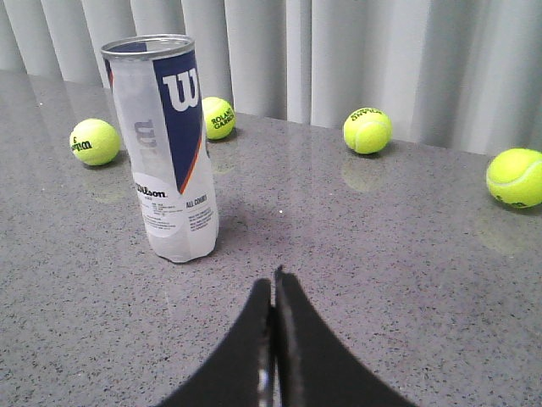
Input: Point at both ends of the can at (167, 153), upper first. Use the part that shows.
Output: (144, 36) and (188, 261)
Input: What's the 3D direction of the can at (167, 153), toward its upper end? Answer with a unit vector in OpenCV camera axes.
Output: x=-0.03, y=-0.80, z=-0.60
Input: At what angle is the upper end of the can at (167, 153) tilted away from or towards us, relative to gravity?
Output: 4 deg towards
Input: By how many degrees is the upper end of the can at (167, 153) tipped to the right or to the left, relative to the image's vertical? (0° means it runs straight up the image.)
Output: 11 deg left
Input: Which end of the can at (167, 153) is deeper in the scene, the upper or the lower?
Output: Lower
